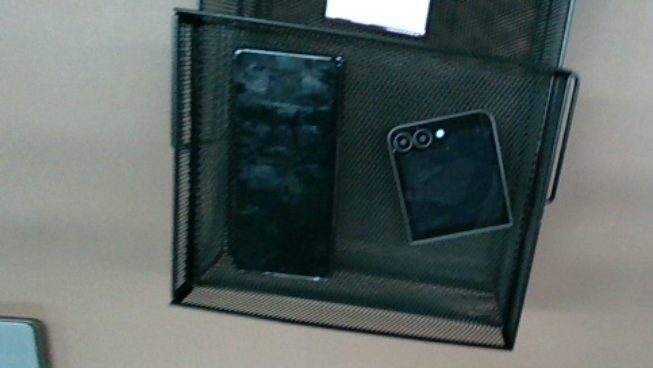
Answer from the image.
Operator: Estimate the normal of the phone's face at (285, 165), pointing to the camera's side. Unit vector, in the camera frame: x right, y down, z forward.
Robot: (-0.24, 0.26, -0.94)
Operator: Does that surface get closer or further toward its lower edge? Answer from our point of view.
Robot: further
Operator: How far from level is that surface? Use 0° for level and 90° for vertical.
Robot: 4 degrees
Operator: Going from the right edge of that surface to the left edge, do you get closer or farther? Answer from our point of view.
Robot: farther
